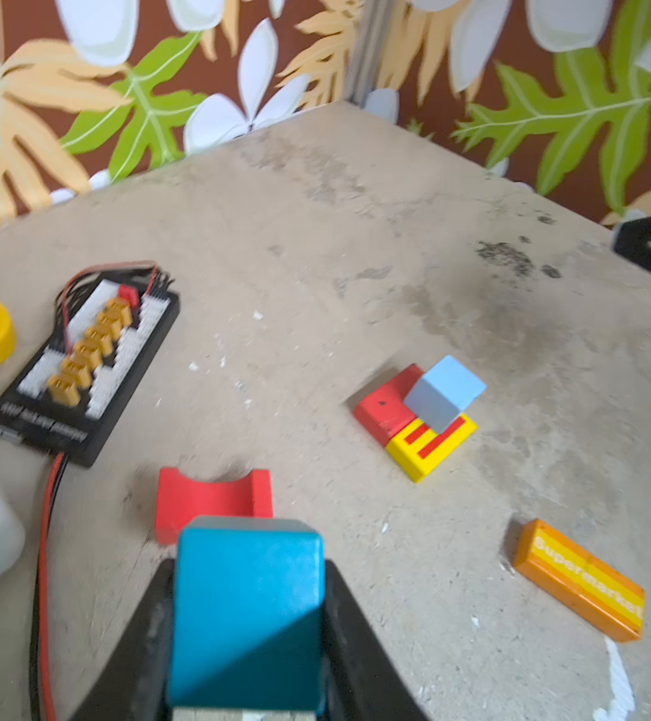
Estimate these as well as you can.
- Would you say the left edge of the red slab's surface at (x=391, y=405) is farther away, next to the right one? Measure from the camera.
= no
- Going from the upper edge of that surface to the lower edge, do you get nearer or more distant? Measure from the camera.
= nearer
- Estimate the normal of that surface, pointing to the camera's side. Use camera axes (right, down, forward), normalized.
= x=0.23, y=-0.61, z=-0.76
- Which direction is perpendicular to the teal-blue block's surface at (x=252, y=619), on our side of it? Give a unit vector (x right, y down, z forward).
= x=0.22, y=-0.22, z=-0.95
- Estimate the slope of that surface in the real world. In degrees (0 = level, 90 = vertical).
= 26°
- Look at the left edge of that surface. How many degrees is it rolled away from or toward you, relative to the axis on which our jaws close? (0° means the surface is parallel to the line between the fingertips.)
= toward by 1°
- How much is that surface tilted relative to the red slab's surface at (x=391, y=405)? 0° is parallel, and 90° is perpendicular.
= 25°
